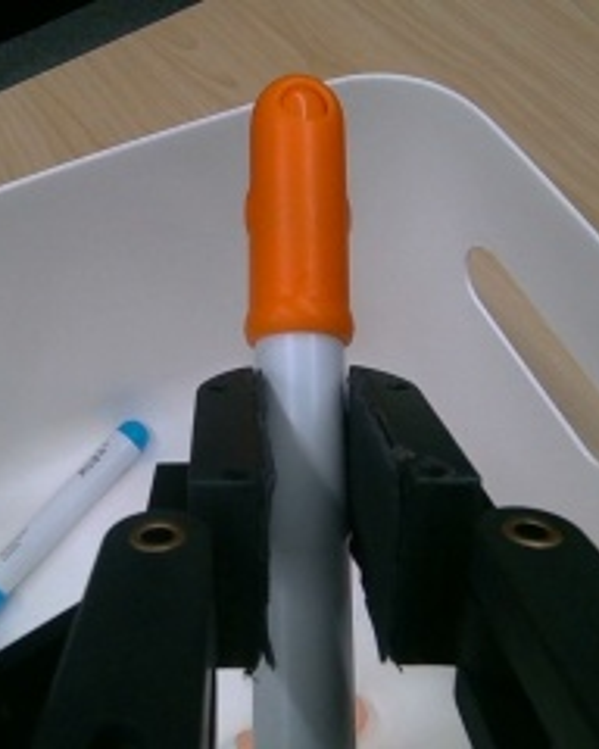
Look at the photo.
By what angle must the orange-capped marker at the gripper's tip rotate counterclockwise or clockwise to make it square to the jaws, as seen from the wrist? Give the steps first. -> Ends: upper (x=297, y=76); lower (x=298, y=341)
Axis, lower to upper (right, down, forward): [0.00, -0.99, 0.16]
Fingers: [-0.09, -0.29, 0.95]
Result: Turn it 1 degree counterclockwise.
